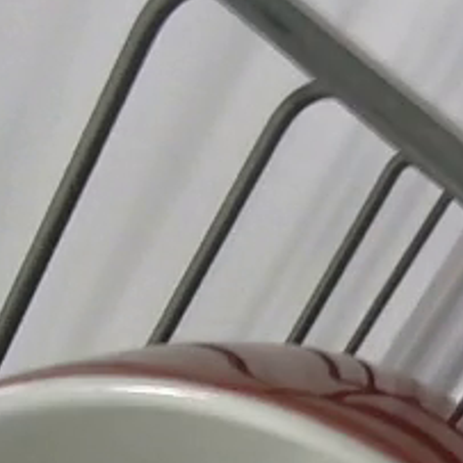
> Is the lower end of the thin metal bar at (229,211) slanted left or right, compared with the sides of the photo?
Left
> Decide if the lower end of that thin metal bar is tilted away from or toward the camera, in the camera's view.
Away
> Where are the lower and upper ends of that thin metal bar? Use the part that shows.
(156,345) and (304,77)
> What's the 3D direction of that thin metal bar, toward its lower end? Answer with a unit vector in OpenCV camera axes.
[-0.47, 0.84, 0.28]
